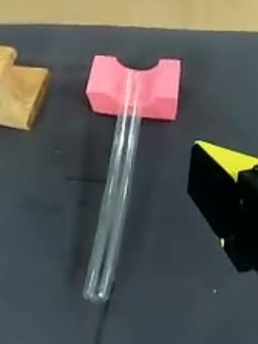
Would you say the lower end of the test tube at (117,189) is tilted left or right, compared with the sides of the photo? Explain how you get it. Ends: lower (94,302); upper (135,73)
Result: Left
